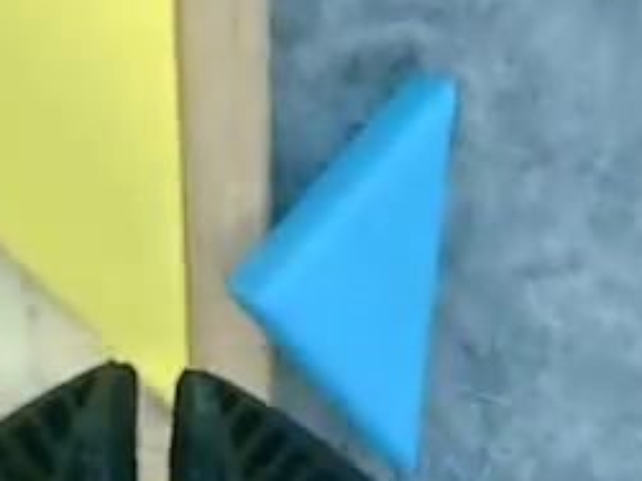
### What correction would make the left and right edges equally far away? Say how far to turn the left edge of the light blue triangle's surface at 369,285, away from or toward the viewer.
Turn it away from the viewer by 29 degrees.

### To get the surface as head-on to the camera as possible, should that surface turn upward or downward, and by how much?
Turn it up by 14 degrees.

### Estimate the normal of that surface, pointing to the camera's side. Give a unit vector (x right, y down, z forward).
[0.44, 0.18, -0.88]

